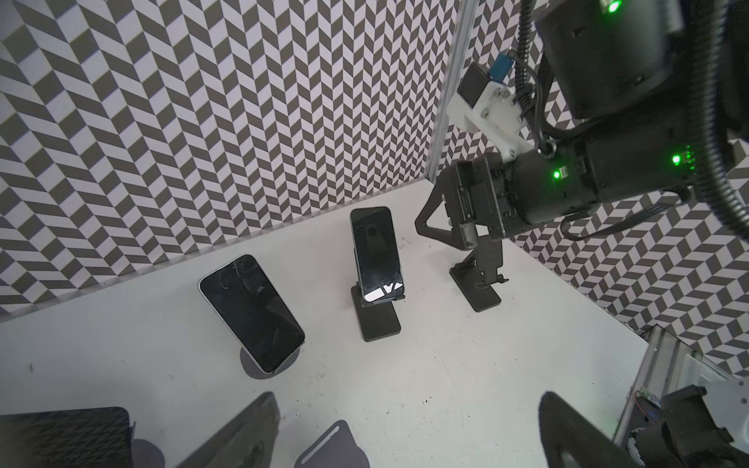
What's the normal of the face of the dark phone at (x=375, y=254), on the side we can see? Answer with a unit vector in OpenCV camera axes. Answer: x=0.26, y=-0.20, z=-0.95
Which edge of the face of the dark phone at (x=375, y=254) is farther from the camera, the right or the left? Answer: the right edge
